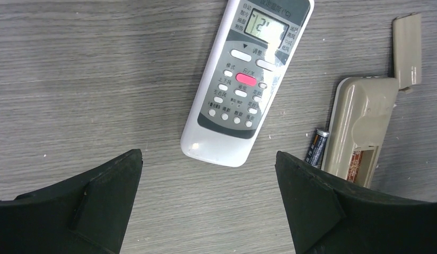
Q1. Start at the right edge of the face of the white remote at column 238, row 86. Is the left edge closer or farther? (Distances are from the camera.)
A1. closer

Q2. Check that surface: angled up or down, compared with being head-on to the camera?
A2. down

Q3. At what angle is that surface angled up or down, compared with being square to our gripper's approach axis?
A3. 28 degrees up

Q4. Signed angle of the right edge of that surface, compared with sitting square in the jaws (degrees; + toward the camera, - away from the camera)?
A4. -9

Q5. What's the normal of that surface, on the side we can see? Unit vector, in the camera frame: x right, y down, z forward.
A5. x=0.19, y=0.36, z=-0.91

